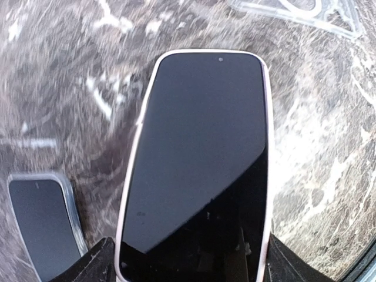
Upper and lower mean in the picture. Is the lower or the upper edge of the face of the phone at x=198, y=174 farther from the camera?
Upper
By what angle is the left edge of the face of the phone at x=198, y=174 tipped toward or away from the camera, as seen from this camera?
3 degrees away
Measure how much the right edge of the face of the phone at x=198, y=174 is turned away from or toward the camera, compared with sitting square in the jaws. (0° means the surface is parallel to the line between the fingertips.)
6 degrees toward
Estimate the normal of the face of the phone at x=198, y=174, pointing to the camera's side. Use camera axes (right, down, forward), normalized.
(-0.10, -0.38, -0.92)
